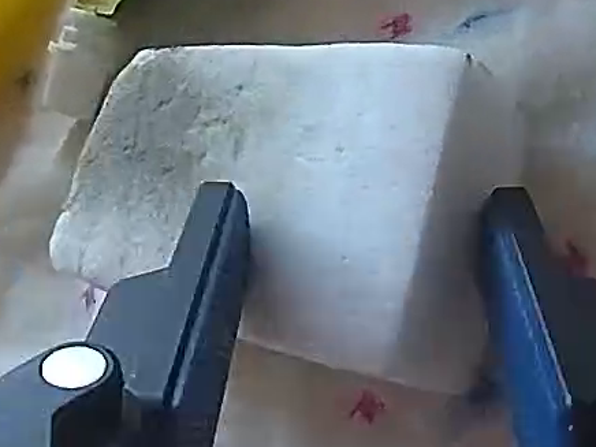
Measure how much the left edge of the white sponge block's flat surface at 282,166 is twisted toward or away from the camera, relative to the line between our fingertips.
away by 29°
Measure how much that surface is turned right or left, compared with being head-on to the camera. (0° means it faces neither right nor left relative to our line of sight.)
left by 36°
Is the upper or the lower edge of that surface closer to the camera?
lower
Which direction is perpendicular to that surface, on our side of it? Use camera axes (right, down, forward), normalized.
[-0.54, -0.26, -0.80]
